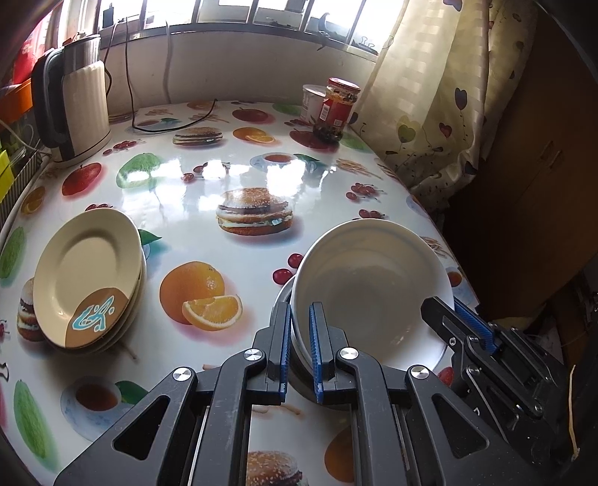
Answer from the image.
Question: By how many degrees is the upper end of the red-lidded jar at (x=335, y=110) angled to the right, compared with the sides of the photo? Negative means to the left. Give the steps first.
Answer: Ends: upper (x=345, y=80); lower (x=325, y=141)
Result: 18

